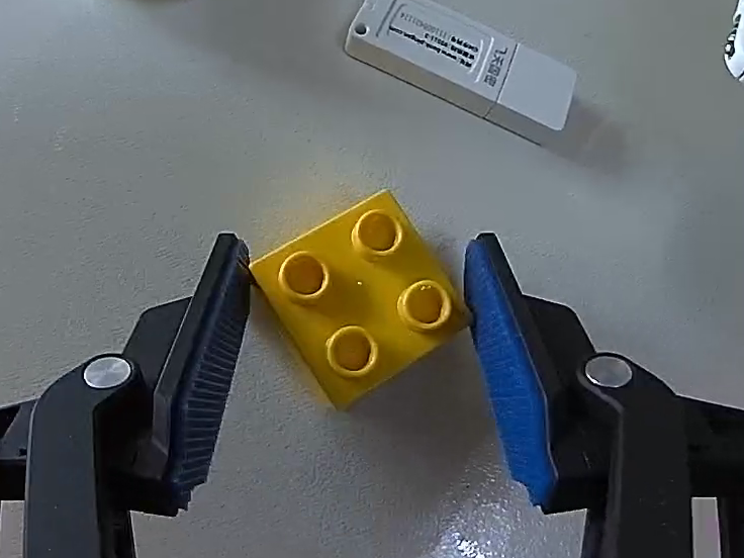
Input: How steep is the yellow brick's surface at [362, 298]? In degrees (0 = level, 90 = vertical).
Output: 7°
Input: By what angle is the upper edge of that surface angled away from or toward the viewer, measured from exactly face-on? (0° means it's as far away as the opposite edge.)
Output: Away from the viewer by 8°
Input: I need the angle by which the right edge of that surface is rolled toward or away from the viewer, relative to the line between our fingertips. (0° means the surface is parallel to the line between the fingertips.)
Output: Away from the viewer by 1°
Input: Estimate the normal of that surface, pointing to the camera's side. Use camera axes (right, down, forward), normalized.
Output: x=0.05, y=-0.17, z=-0.98
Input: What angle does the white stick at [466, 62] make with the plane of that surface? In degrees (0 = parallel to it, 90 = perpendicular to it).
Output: 7°
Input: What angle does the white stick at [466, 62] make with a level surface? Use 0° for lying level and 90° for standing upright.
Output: 0°
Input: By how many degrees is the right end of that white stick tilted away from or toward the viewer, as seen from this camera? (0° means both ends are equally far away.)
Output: Away from the viewer by 4°
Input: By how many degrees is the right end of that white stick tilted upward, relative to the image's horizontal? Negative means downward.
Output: -27
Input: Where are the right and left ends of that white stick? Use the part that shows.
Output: [573, 117] and [357, 8]
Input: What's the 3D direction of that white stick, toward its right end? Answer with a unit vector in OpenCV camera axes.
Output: x=0.89, y=0.44, z=0.09
